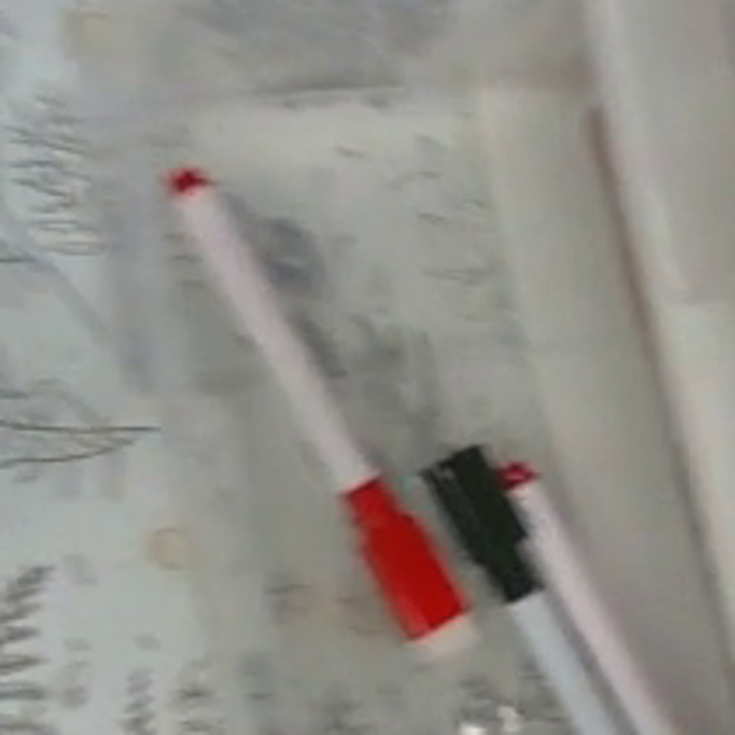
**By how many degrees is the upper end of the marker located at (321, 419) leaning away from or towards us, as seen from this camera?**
away by 7 degrees

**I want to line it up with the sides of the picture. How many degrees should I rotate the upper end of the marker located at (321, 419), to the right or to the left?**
turn it right by 30 degrees

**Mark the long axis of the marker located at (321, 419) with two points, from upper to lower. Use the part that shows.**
(177, 168) and (456, 653)

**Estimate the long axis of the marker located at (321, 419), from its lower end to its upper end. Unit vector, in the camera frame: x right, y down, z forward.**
x=-0.49, y=-0.86, z=0.13

